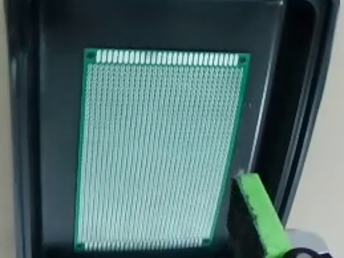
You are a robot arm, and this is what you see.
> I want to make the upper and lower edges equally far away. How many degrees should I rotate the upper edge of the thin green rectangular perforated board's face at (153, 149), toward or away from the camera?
Turn it 33° away from the camera.
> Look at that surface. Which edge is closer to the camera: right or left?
Left.
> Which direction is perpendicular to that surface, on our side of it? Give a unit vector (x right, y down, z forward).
(0.21, 0.49, -0.84)
